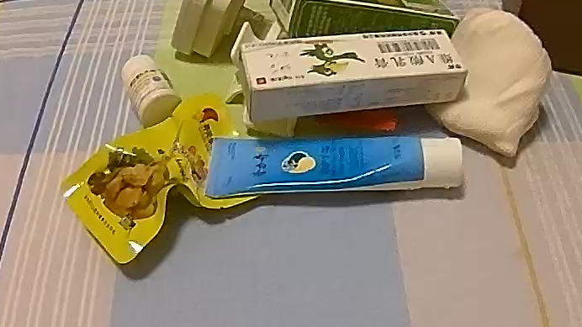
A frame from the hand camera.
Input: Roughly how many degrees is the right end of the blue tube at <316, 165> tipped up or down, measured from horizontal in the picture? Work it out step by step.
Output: Ends: right <426, 163>; left <205, 168>
Result: 1° up
